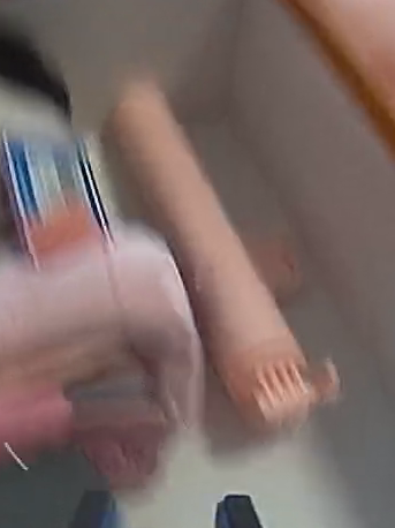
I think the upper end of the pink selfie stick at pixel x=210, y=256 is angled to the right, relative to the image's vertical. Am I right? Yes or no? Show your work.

Ends: upper x=127, y=86; lower x=290, y=428
Result: No

